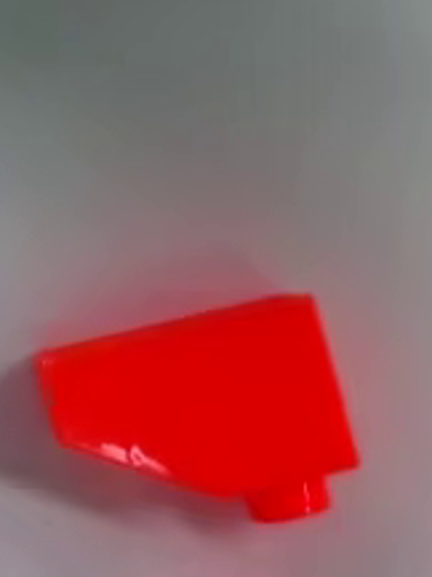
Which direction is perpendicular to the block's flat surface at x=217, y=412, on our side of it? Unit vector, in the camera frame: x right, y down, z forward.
(0.12, 0.07, -0.99)
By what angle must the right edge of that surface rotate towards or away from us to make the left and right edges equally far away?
Turn it towards us by 7 degrees.
